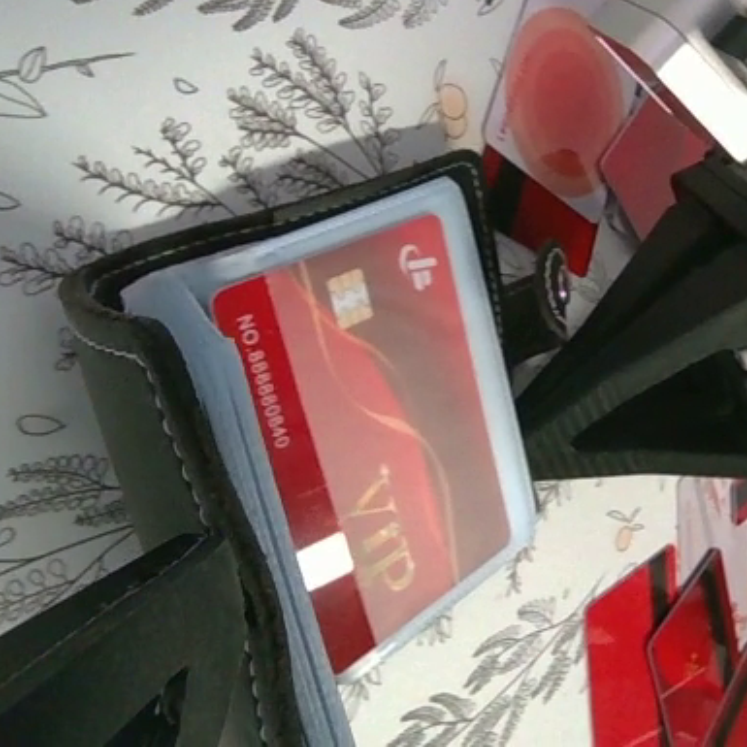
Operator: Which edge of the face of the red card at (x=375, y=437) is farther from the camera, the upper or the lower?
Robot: lower
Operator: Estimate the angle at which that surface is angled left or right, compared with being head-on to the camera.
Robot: right by 38°
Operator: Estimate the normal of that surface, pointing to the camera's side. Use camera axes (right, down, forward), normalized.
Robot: [0.60, 0.19, -0.78]
